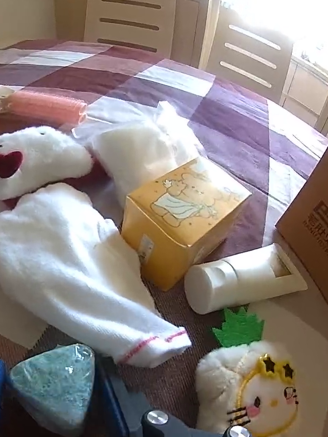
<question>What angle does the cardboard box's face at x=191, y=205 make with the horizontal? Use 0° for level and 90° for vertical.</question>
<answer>1 degree</answer>
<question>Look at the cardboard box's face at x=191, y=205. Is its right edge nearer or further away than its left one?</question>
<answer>Further away</answer>
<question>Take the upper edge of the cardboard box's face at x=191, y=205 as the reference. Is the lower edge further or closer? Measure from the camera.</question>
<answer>Closer</answer>
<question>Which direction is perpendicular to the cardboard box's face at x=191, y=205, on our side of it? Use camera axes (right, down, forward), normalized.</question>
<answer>(0.25, -0.65, -0.71)</answer>
